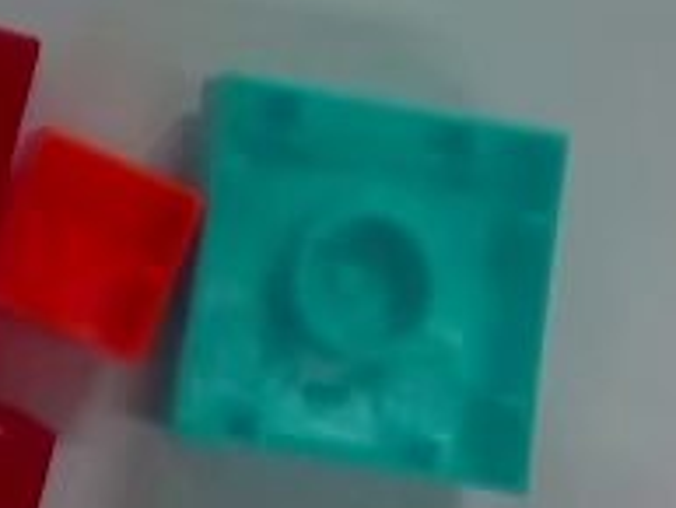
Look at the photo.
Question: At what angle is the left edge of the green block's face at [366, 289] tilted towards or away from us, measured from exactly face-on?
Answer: 15 deg towards

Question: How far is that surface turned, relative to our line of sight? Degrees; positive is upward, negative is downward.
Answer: -3

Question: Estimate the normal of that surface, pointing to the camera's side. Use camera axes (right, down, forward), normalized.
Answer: [0.25, 0.03, -0.97]

